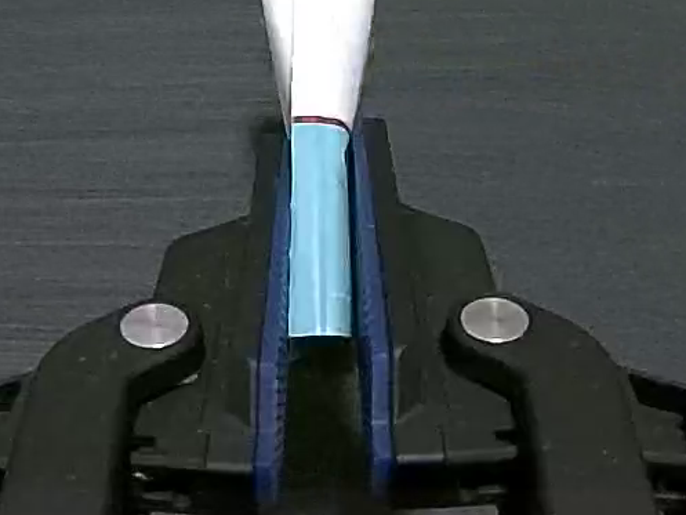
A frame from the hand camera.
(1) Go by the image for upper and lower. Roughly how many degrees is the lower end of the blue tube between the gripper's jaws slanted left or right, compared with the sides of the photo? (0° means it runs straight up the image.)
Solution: 1 degree right.
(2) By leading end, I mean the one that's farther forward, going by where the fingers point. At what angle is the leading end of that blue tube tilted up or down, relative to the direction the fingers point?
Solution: 30 degrees up.
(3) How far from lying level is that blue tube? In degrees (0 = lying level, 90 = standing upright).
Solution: 2 degrees.
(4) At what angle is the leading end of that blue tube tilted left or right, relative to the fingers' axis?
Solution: 1 degree left.
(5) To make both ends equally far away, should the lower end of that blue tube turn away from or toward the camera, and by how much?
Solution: Turn it 27 degrees away from the camera.
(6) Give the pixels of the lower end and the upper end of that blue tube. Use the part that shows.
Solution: column 323, row 336 and column 319, row 122
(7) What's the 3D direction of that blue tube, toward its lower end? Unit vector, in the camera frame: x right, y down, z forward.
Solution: [0.03, 0.91, -0.41]
